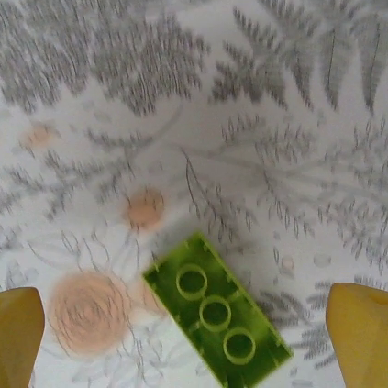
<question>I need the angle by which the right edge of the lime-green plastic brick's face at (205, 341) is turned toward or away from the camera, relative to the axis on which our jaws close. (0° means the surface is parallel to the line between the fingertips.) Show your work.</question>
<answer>Normal (right, down, forward): [-0.02, -0.12, -0.99]
Line between the fingertips: [1.00, -0.02, 0.04]
Result: Toward by 3 degrees</answer>
